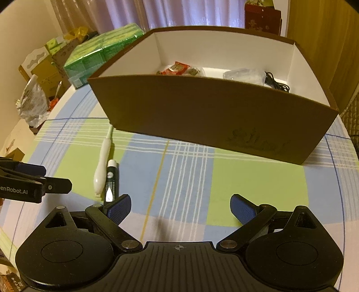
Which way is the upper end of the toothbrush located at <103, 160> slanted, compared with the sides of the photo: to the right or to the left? to the right
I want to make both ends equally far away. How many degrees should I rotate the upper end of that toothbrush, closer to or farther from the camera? turn it 42 degrees closer to the camera
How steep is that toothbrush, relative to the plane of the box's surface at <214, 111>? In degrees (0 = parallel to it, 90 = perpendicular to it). 61 degrees
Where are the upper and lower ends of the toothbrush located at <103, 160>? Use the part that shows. <111, 124> and <97, 197>
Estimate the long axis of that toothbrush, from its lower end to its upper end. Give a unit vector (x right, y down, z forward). (-0.14, -0.70, 0.70)
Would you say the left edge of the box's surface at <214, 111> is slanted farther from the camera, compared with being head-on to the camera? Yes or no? yes
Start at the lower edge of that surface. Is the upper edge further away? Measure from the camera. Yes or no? no
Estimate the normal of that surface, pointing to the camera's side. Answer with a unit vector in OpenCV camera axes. (-0.32, 0.79, -0.53)
